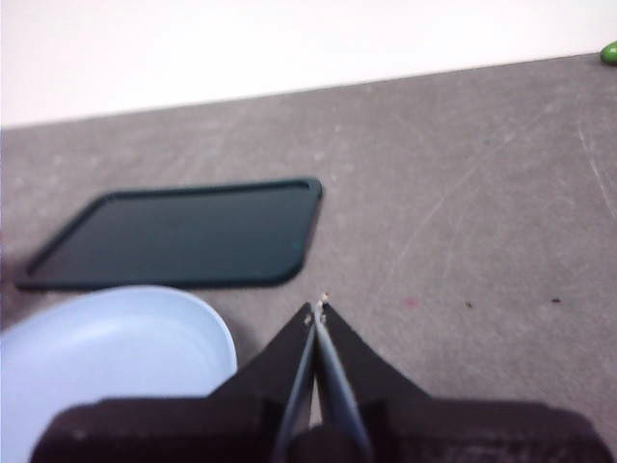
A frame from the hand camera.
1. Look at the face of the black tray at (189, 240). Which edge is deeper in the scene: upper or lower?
Upper
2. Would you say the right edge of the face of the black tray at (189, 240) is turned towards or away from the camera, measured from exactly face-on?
Towards
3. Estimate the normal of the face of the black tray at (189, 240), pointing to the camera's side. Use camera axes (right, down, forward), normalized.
(-0.17, -0.81, -0.55)
